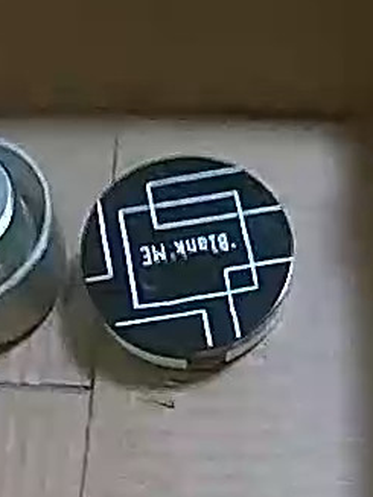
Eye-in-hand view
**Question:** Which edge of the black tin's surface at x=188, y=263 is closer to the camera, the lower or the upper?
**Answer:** Lower

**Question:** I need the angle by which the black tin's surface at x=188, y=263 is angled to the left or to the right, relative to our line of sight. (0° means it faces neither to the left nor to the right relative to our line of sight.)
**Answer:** 3 degrees left

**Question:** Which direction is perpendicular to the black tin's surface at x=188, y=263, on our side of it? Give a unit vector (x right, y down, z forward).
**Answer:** [-0.04, -0.37, -0.93]

